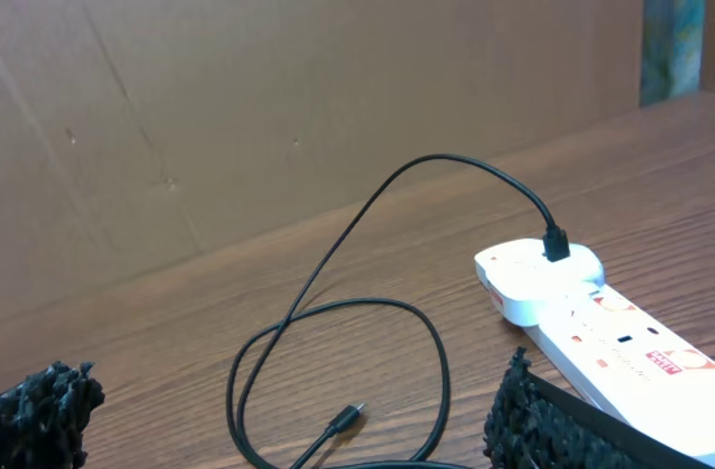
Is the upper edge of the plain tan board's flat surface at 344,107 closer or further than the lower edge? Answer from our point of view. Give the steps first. Normal (right, down, forward): x=0.16, y=0.42, z=-0.90
Result: Closer
